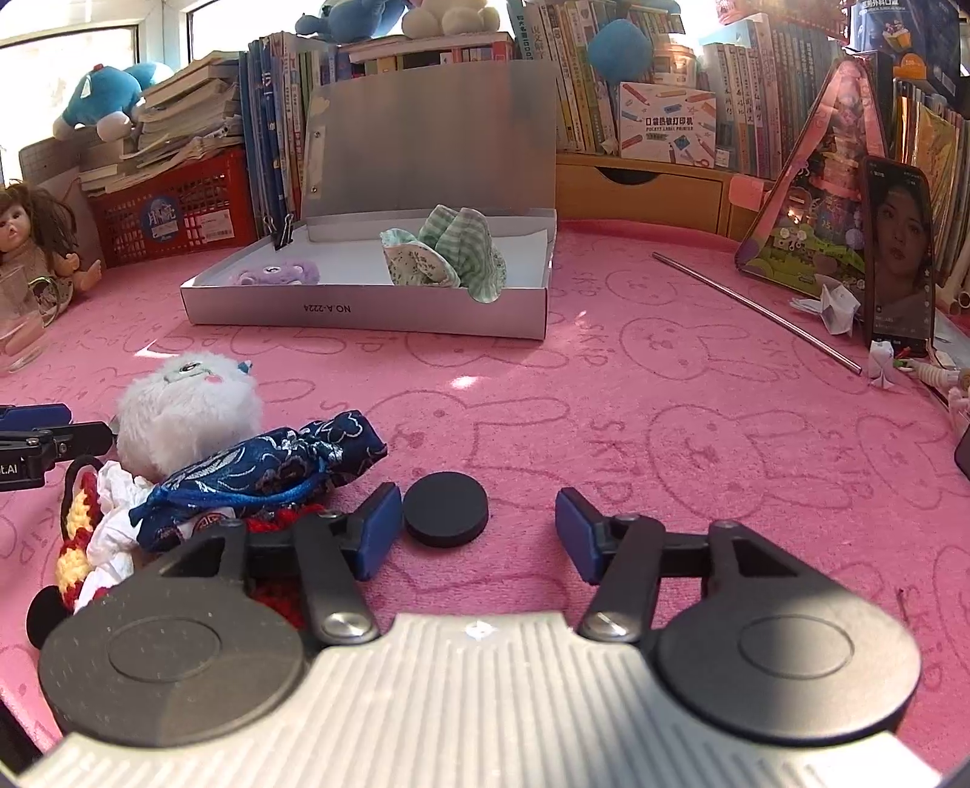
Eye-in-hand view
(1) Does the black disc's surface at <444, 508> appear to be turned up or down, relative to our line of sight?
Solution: up
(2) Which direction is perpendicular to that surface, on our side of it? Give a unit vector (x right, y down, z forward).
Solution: (-0.03, -0.81, -0.59)
